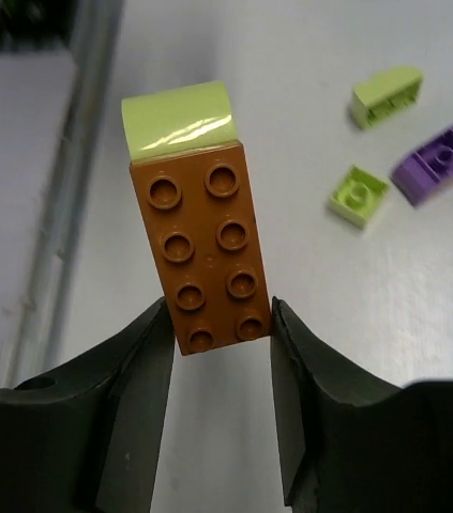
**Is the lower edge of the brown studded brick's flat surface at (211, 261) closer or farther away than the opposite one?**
Farther away

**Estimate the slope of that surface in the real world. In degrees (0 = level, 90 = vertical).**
38°

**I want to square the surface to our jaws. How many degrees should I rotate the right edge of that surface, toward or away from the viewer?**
Turn it toward the viewer by 6°

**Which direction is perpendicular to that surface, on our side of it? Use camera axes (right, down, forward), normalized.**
(0.06, 0.29, -0.95)

